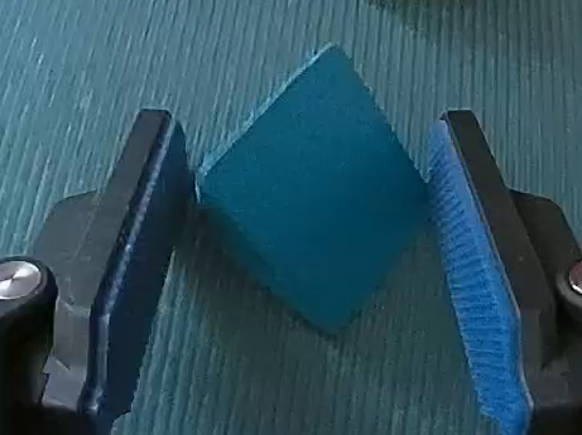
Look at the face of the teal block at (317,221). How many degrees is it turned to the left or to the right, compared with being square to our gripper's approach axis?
30° right.

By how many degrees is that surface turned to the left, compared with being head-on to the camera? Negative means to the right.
-29

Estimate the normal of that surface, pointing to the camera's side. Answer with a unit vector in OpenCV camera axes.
(0.45, 0.19, -0.87)

